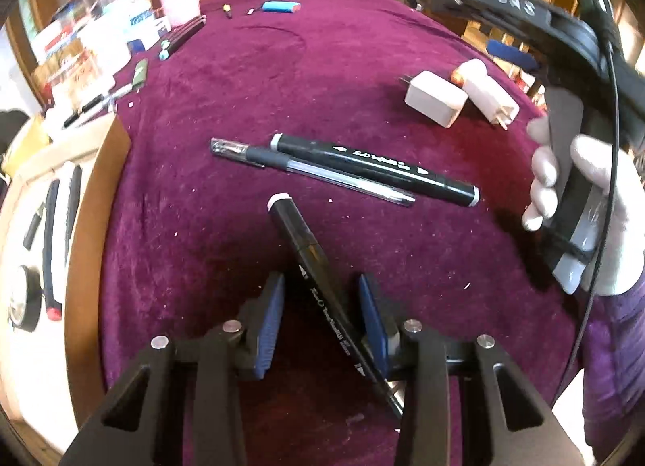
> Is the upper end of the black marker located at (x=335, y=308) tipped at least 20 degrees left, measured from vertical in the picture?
yep
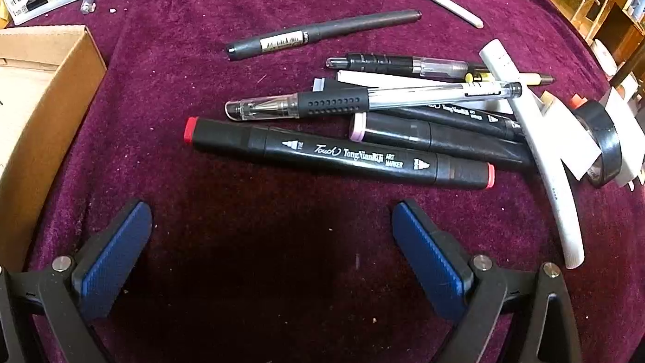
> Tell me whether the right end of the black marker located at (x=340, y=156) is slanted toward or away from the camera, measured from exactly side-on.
away
